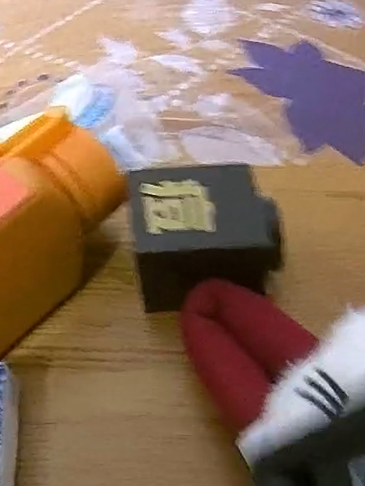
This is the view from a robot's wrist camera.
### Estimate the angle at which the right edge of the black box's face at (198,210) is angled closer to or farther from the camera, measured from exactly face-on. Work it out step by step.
Normal (right, down, forward): x=-0.02, y=-0.62, z=-0.79
Result: 0 deg

